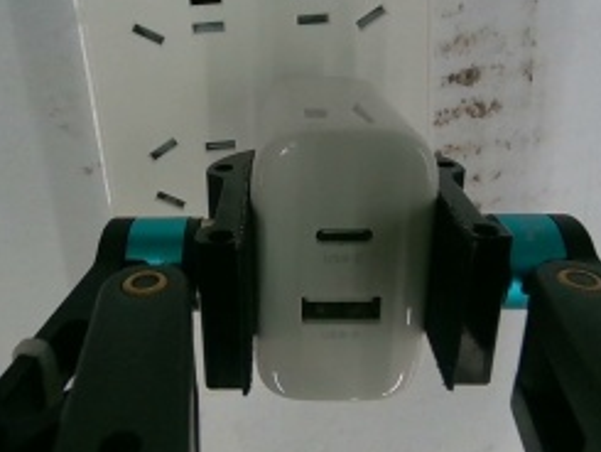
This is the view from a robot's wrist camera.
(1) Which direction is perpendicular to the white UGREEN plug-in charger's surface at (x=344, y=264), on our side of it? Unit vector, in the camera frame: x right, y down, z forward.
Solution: x=0.07, y=0.37, z=-0.93
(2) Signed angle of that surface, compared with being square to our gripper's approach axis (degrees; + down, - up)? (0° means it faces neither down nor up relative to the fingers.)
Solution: -3
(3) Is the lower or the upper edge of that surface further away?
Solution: The lower edge
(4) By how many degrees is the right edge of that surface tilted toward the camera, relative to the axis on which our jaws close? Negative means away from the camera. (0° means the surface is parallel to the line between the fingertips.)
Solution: -1
